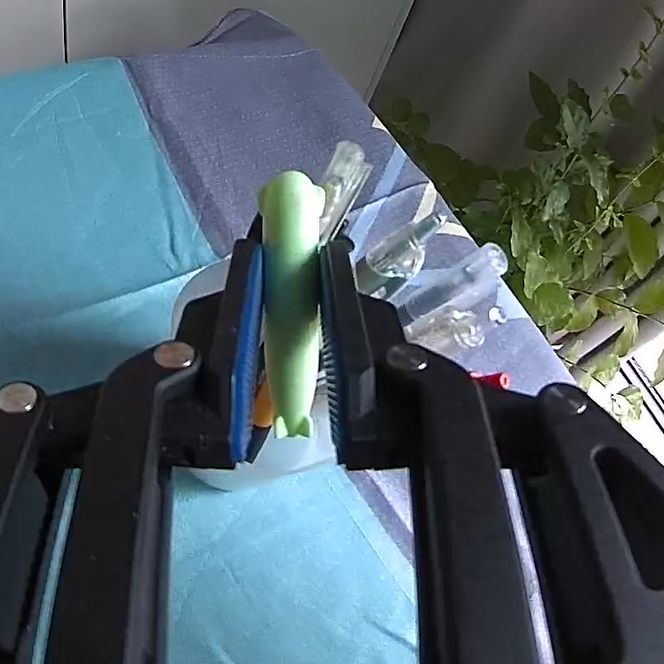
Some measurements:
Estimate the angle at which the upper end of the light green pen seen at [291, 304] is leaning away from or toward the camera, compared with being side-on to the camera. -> 12 degrees toward
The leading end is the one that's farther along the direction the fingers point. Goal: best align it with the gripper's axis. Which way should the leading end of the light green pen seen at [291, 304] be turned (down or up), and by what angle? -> turn it 66 degrees down
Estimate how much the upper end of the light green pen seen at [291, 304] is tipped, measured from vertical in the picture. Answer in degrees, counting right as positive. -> -1
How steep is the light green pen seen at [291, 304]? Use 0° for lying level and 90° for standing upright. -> 36 degrees
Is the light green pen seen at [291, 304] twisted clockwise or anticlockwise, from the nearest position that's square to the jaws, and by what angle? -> 2 degrees anticlockwise
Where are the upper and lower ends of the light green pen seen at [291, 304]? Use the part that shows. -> [288, 171] and [294, 436]
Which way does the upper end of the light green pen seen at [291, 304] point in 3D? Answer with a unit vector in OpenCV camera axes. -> x=-0.02, y=-0.97, z=-0.25
